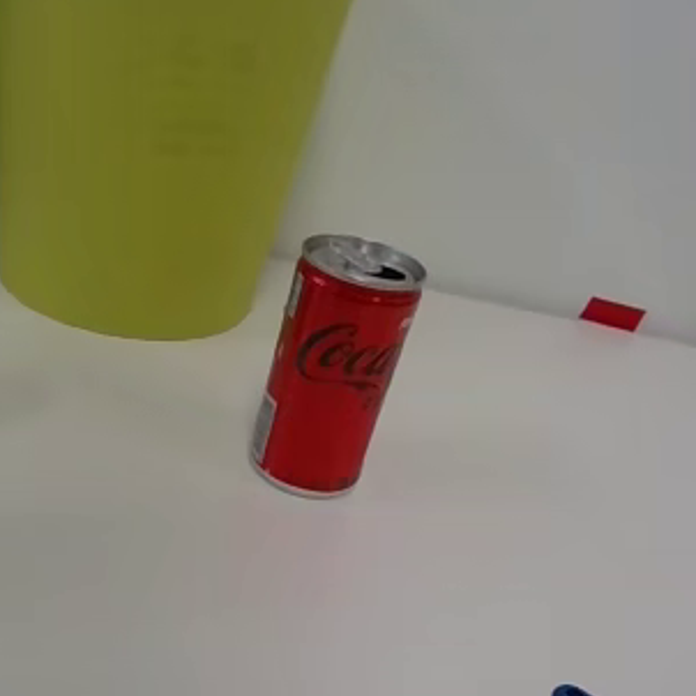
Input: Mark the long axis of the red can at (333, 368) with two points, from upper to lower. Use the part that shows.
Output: (365, 240) and (301, 493)
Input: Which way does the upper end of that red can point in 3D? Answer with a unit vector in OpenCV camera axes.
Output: (0.22, -0.89, -0.41)
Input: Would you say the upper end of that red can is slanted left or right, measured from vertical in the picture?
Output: right
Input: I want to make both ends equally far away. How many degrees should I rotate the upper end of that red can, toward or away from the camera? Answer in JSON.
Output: {"turn": "away", "degrees": 26}
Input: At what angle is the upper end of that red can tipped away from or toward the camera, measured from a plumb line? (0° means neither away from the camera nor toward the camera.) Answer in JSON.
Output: {"direction": "none", "degrees": 0}
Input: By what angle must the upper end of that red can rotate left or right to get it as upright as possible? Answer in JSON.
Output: {"turn": "right", "degrees": 2}
